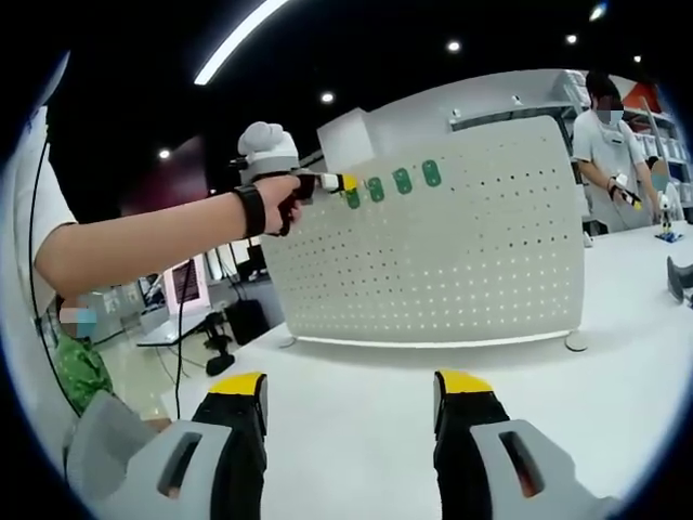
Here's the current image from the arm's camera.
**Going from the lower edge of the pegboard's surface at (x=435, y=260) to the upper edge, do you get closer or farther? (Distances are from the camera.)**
Closer.

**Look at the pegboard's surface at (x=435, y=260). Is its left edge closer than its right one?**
No.

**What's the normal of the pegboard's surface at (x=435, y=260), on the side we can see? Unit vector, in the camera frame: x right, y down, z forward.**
(-0.53, 0.25, -0.81)

